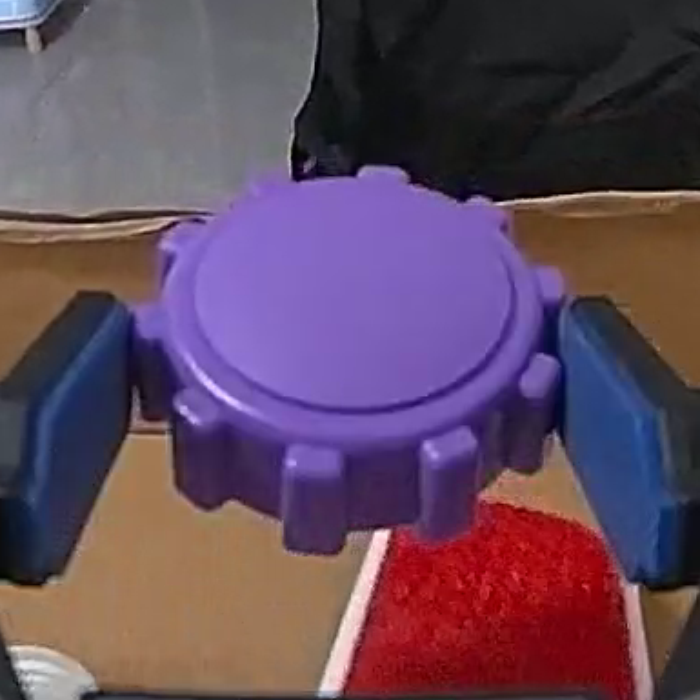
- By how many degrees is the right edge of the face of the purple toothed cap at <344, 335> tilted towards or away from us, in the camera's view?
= 1 deg towards us
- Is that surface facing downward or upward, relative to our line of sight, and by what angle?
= 35 deg upward
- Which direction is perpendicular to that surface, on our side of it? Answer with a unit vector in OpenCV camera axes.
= (-0.01, -0.57, -0.82)
